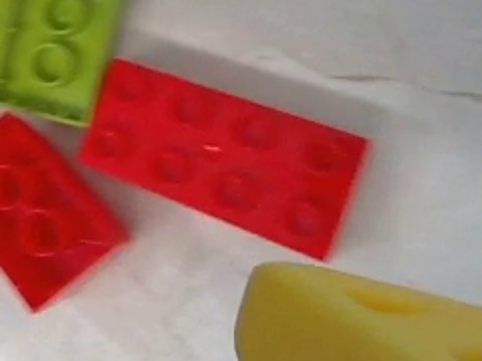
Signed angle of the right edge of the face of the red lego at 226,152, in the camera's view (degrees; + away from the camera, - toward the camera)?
-7
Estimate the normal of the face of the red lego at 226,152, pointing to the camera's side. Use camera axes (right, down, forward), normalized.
x=-0.10, y=0.00, z=-0.99
